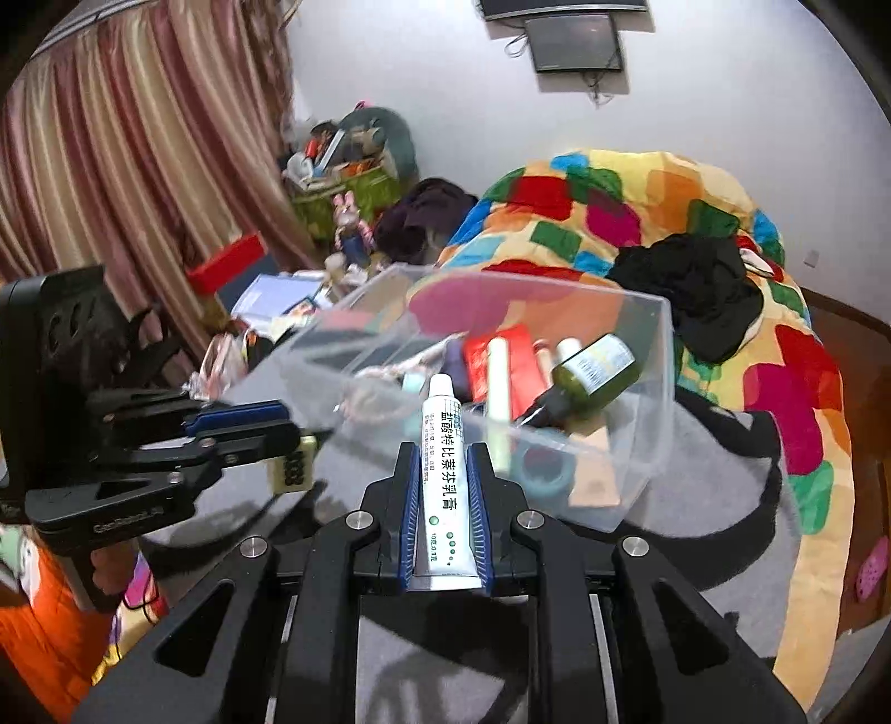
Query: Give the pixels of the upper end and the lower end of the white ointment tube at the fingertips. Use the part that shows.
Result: (x=440, y=373) and (x=447, y=577)
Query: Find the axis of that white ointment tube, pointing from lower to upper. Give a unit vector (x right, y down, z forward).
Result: (-0.03, -0.60, 0.80)
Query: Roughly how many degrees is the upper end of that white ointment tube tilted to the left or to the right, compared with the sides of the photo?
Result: left by 2°
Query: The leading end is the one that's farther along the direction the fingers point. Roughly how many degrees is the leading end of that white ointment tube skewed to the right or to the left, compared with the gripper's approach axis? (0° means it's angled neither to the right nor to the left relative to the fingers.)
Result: left by 1°
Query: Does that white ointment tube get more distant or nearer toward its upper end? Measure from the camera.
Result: more distant
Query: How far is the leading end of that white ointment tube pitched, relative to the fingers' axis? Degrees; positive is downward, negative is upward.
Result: -23
